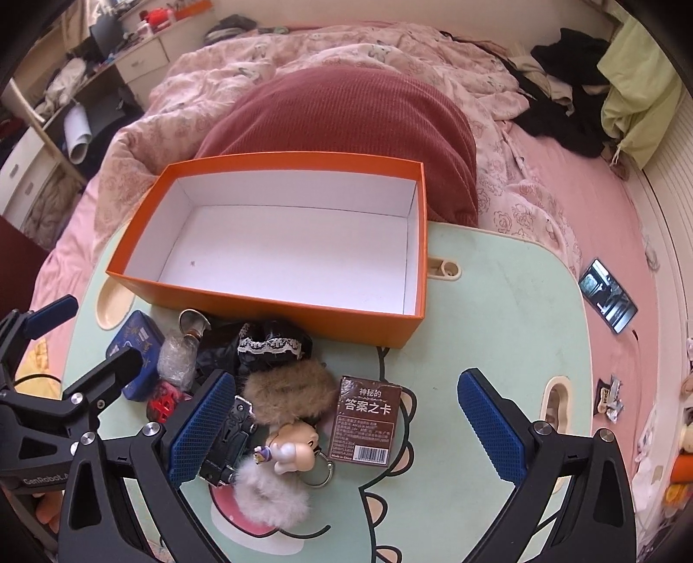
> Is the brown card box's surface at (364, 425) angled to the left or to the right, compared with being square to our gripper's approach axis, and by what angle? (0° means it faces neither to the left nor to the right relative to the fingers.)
left by 4°
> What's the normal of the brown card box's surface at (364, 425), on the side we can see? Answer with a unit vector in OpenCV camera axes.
(-0.05, -0.44, -0.90)
